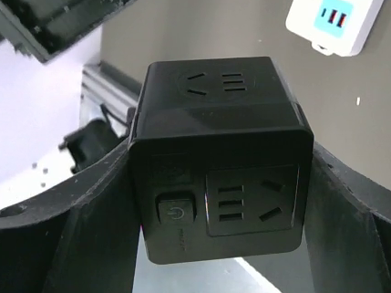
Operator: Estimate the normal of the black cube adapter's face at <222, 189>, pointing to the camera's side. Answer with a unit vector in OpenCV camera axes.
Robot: [0.01, 0.58, -0.82]
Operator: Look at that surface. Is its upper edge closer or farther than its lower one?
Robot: closer
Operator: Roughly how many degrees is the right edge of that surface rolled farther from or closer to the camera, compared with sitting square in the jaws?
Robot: 5° farther from the camera
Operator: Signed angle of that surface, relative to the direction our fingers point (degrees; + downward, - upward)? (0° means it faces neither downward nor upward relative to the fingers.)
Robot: -23
